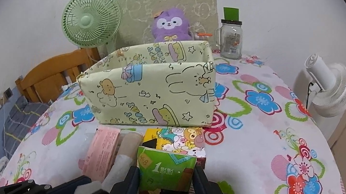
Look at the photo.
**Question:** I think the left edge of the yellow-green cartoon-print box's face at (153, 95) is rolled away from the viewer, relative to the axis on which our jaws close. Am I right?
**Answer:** Yes

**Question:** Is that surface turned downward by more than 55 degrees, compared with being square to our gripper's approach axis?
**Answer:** No

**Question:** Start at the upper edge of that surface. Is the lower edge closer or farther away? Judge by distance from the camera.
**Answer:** Farther away

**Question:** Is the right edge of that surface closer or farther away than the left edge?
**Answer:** Closer

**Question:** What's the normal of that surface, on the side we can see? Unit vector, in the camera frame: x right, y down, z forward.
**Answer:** (-0.12, 0.53, -0.84)

